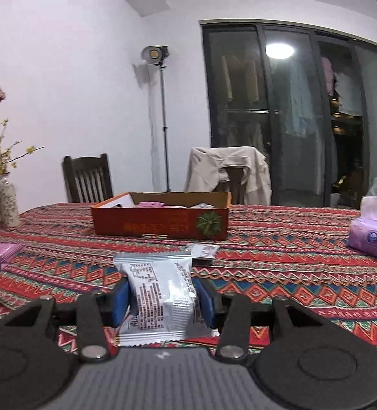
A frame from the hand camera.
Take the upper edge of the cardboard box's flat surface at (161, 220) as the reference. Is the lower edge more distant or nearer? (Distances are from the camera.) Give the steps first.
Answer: Normal (right, down, forward): (-0.18, 0.27, -0.95)
Result: More distant
